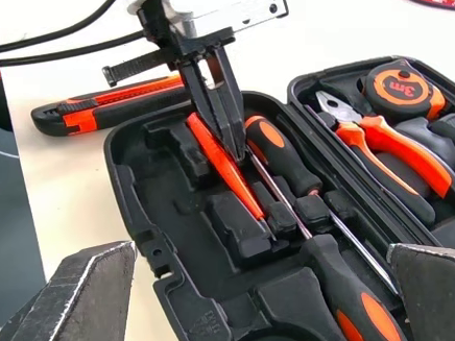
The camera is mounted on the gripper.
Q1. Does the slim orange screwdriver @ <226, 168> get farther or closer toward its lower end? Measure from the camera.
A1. Closer.

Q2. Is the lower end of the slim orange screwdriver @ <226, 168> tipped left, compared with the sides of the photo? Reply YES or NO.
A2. NO

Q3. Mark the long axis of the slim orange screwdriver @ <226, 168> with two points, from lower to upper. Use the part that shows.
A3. <261, 219> and <189, 115>

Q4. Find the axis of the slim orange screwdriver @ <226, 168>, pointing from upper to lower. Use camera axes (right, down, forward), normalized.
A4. x=0.49, y=0.70, z=-0.52

